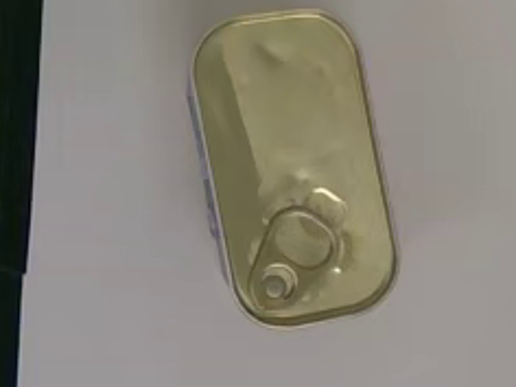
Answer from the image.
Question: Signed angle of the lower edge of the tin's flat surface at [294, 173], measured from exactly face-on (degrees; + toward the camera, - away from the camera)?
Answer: 2

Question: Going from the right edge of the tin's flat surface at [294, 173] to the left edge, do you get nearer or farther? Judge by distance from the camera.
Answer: nearer

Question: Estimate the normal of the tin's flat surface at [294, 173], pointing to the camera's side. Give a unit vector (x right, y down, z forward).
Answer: x=0.12, y=-0.02, z=-0.99

